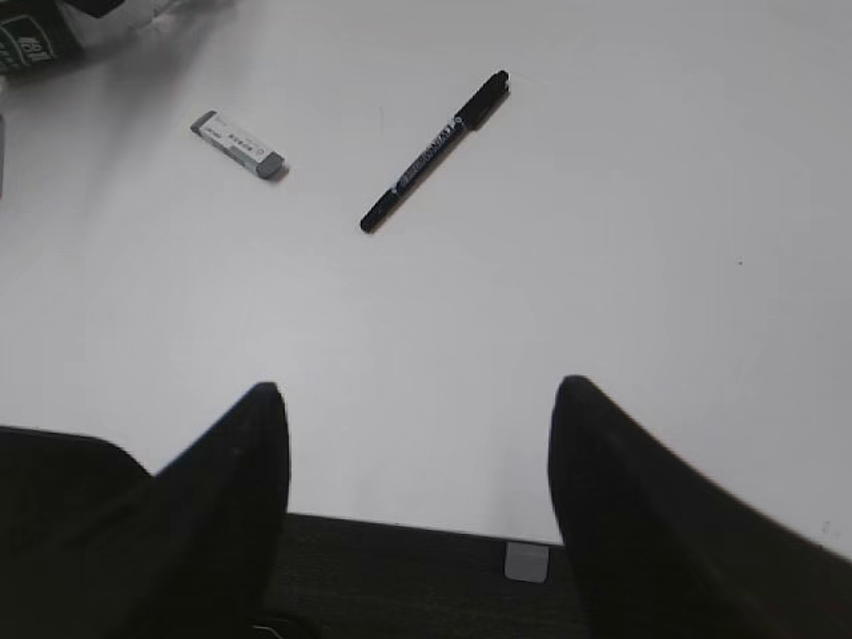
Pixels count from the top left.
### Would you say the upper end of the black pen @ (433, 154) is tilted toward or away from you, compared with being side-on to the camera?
away from me

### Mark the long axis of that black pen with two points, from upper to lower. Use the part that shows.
(508, 74) and (361, 229)

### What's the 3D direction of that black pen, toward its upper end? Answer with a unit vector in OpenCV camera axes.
x=0.62, y=-0.73, z=0.29

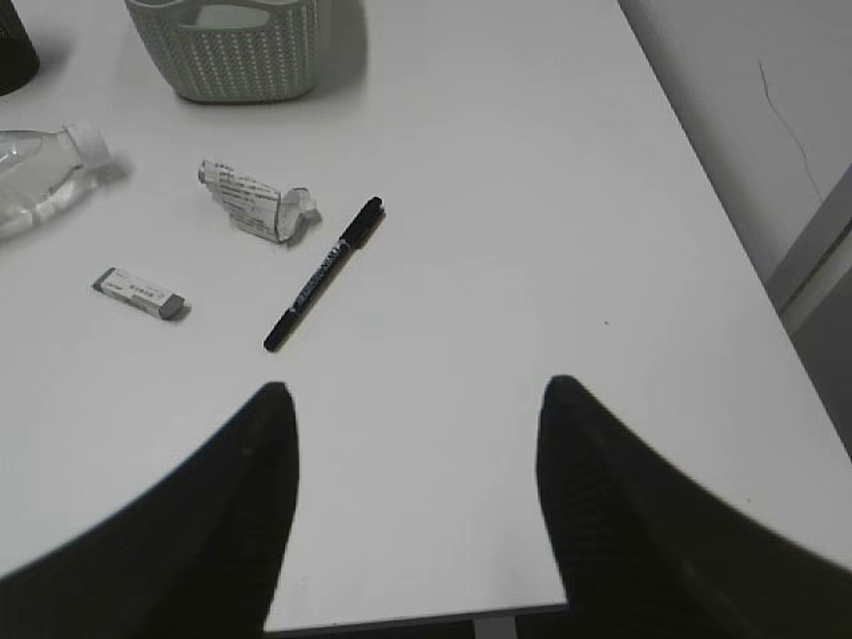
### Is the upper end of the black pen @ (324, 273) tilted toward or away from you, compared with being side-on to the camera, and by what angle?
30° away from me

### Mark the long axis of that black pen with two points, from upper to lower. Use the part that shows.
(381, 199) and (266, 349)

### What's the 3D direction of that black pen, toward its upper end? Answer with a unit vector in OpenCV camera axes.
x=0.45, y=-0.73, z=0.51

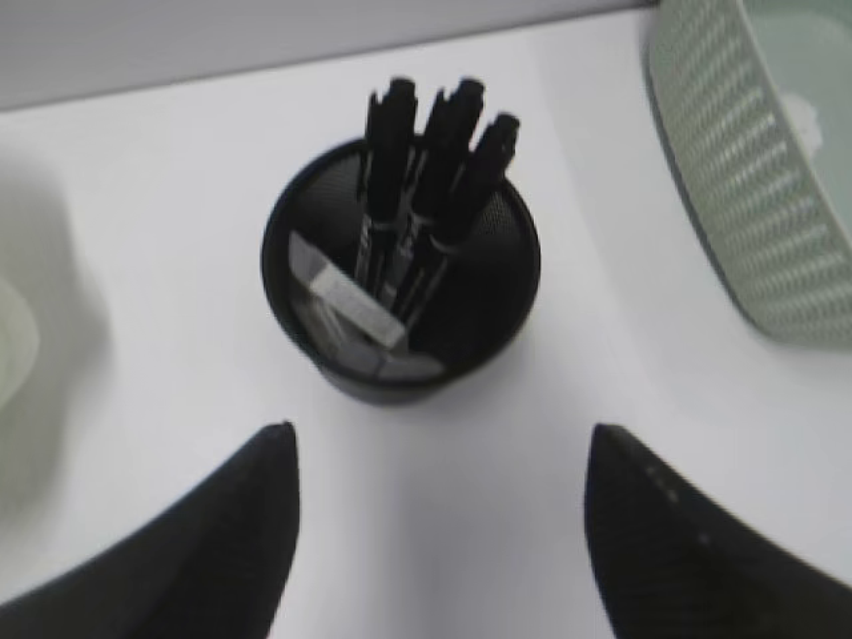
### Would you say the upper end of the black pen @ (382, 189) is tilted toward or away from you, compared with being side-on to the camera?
toward me

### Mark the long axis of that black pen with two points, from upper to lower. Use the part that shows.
(396, 77) and (368, 295)

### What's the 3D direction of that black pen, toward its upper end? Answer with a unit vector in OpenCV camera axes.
x=0.15, y=-0.72, z=-0.67

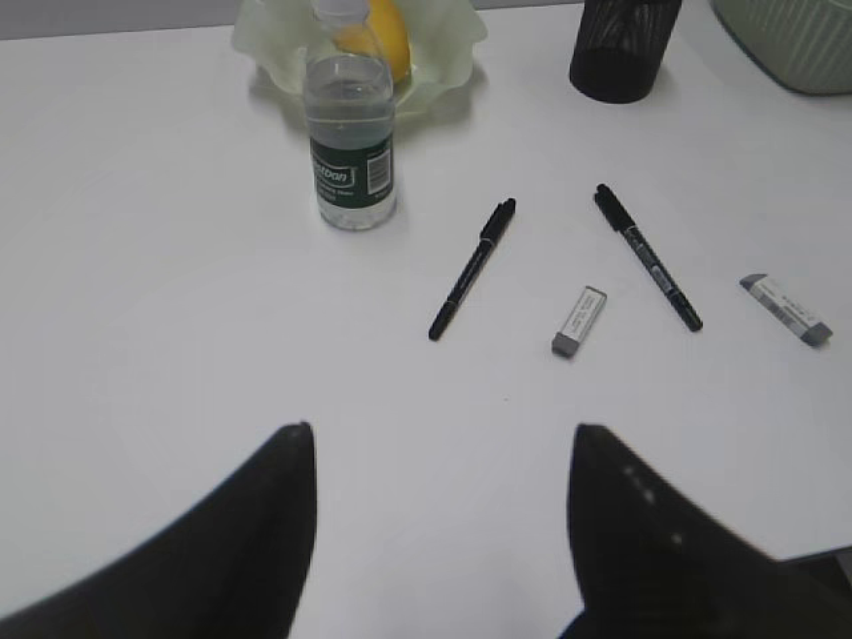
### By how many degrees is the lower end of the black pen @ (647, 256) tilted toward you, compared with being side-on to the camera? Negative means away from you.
28

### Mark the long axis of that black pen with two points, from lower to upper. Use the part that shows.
(699, 329) and (597, 186)

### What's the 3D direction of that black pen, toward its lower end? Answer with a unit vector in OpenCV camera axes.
x=0.33, y=0.78, z=-0.53

